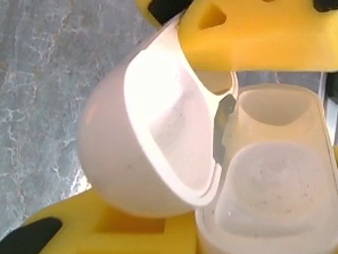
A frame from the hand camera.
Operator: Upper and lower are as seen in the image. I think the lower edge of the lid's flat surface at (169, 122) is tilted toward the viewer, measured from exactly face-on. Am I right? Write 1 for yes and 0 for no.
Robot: 1
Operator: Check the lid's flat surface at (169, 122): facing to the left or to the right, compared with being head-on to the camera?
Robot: to the right
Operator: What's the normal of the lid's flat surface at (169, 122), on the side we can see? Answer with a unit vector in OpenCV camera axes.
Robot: [0.72, -0.48, -0.50]
